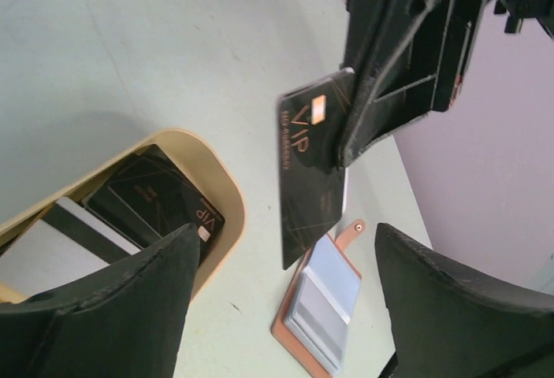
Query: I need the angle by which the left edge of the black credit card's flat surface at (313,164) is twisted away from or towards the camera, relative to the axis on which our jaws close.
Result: Towards the camera by 49 deg
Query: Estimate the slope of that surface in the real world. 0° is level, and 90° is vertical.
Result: 36 deg
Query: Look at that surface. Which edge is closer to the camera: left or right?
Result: The left edge
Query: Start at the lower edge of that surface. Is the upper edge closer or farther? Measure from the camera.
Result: Closer
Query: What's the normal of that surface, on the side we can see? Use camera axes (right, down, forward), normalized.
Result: (0.73, 0.32, -0.61)
